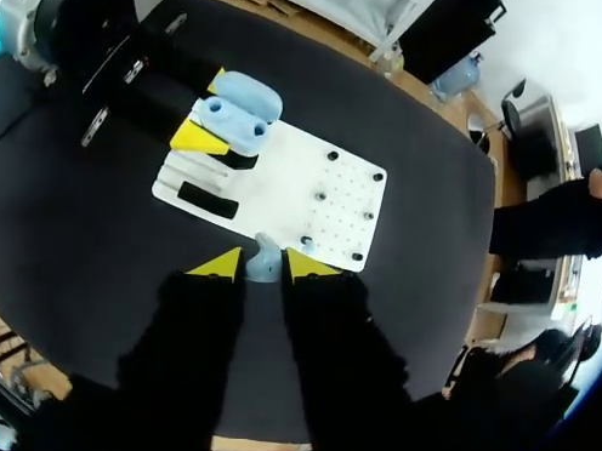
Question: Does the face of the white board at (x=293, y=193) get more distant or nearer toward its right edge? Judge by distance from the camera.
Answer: More distant

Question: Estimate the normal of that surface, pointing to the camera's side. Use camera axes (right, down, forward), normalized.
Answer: [0.34, -0.01, -0.94]

